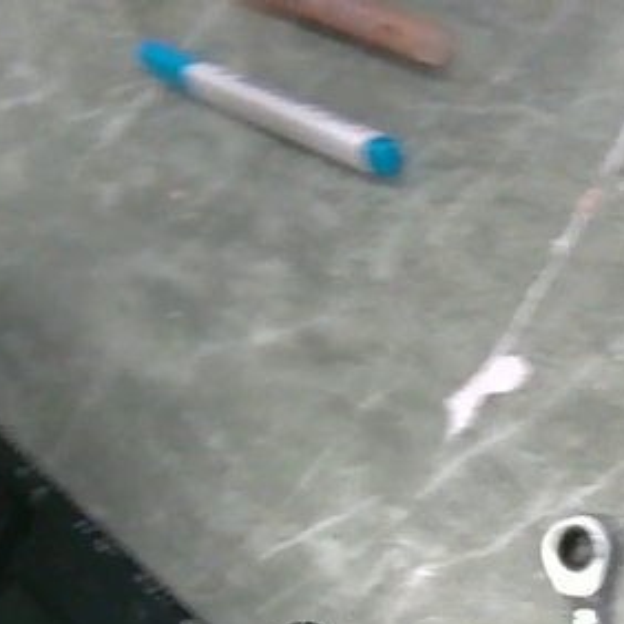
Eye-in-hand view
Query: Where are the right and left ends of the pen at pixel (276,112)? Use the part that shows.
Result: (401,166) and (138,54)
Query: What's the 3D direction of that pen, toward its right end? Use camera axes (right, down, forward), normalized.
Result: (0.68, 0.35, -0.64)
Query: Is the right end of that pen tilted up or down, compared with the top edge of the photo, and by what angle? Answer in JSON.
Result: {"direction": "down", "degrees": 23}
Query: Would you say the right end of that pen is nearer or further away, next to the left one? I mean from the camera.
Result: nearer
